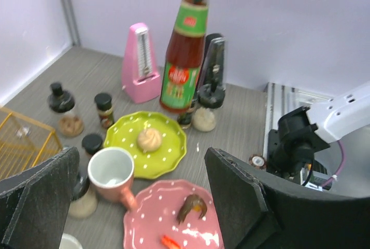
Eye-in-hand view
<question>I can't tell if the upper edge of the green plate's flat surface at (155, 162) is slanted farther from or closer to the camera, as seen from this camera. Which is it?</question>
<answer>farther</answer>
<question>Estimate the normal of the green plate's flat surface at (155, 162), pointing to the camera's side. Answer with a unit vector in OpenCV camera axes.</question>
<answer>x=0.13, y=-0.65, z=-0.75</answer>
